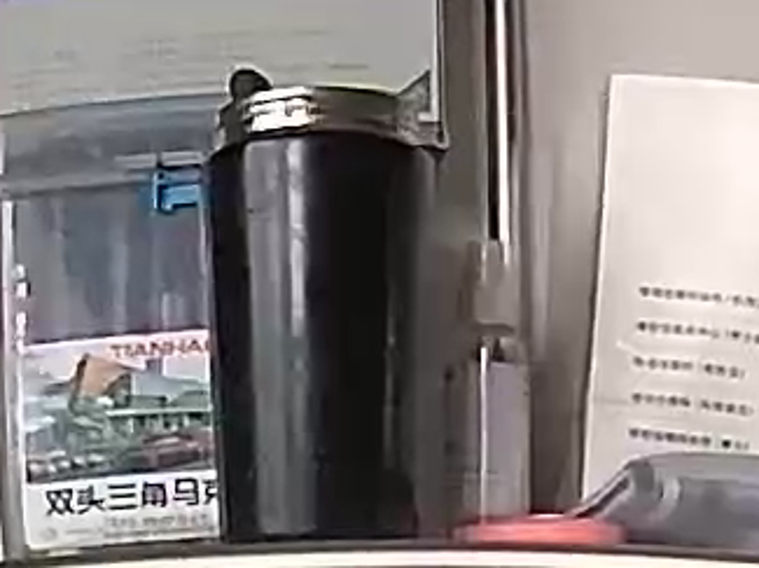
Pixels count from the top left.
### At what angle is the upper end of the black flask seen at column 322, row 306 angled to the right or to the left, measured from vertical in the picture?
3 degrees to the left

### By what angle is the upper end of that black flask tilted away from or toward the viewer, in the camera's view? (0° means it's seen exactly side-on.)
8 degrees away from the viewer

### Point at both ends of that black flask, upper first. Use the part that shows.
column 309, row 71 and column 336, row 545

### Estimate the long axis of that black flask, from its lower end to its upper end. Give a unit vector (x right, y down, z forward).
x=-0.05, y=-0.99, z=0.15

